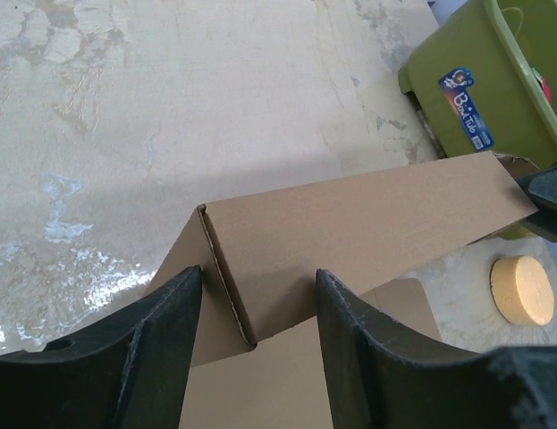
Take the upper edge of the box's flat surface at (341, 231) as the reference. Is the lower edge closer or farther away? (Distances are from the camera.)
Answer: closer
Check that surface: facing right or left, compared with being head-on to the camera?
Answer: right
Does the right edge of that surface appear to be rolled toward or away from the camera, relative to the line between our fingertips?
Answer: away from the camera
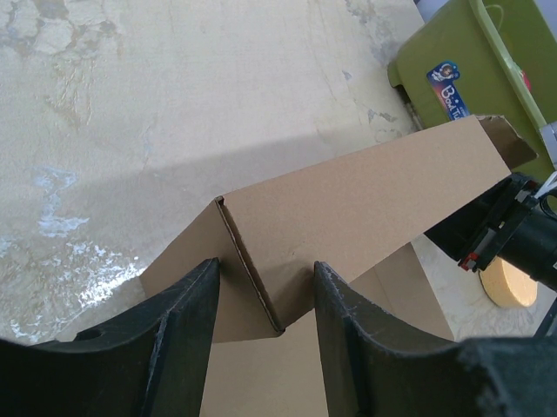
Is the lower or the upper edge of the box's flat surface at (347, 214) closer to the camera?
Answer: the lower edge
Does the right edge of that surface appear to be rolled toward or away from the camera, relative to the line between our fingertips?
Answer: away from the camera
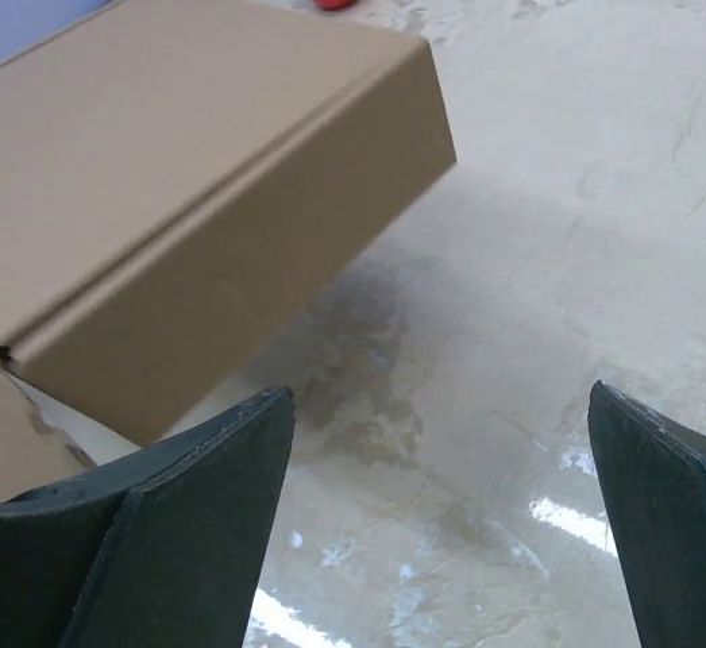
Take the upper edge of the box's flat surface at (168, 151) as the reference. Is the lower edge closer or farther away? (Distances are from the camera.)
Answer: closer
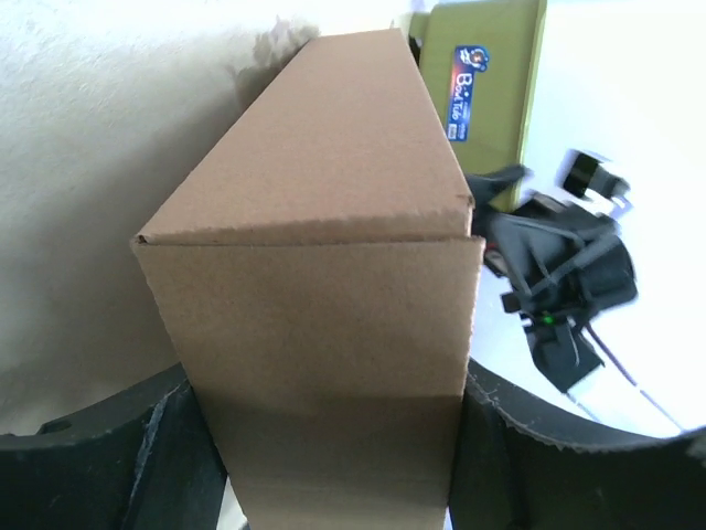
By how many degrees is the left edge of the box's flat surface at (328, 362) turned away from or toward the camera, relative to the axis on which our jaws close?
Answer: away from the camera by 2°
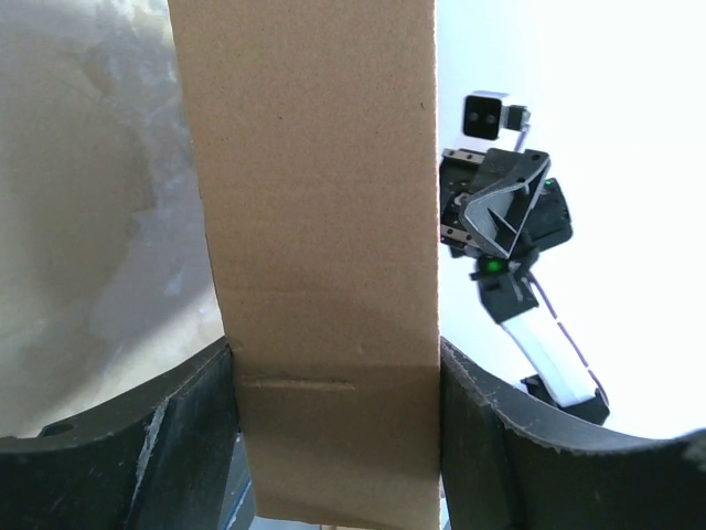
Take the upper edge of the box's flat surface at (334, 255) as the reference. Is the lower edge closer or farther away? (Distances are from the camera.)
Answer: farther away
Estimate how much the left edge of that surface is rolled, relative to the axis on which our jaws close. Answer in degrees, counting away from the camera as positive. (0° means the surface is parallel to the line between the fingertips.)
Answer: 10
